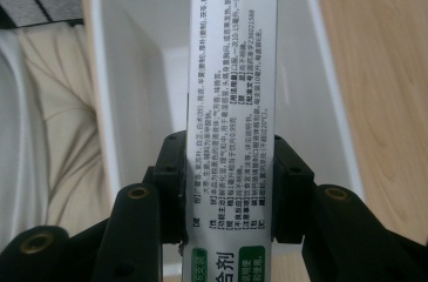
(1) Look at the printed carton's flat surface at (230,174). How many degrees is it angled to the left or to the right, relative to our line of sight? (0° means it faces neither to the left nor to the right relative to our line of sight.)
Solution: 6 deg to the right.
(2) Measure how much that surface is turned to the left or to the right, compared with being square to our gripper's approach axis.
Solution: 2 deg to the left.
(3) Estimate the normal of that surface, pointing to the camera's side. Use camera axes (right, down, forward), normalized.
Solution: [0.04, -0.03, -1.00]
